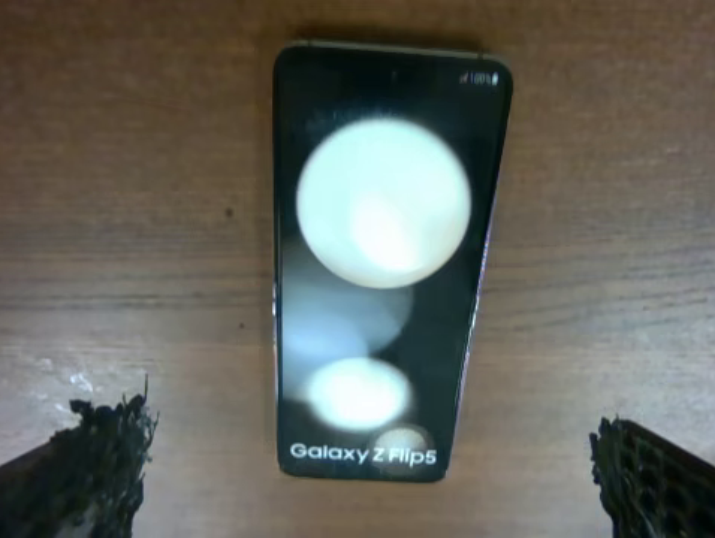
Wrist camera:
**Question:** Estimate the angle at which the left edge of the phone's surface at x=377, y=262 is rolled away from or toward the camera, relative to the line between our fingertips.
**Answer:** 0 deg

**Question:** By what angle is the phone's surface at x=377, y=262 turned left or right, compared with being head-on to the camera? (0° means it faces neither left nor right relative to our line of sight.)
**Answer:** 0 deg

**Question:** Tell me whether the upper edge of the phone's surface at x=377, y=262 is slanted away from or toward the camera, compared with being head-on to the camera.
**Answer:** Toward the camera

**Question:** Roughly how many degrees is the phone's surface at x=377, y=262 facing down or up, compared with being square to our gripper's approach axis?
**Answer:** Up by 3 deg

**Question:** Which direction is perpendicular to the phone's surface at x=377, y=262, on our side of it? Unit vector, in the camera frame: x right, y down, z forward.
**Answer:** x=-0.05, y=0.39, z=-0.92

